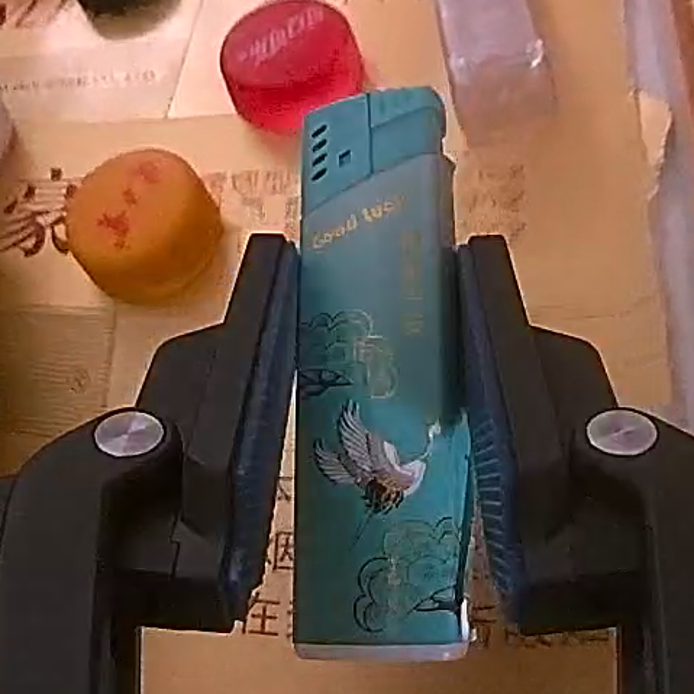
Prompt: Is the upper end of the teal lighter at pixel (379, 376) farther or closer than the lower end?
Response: farther

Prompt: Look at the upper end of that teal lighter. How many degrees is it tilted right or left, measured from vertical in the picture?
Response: left by 2°

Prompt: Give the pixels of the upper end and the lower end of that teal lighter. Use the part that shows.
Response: (367, 88) and (391, 660)

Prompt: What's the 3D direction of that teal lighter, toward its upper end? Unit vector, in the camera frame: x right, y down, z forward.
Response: x=-0.02, y=-0.96, z=0.29

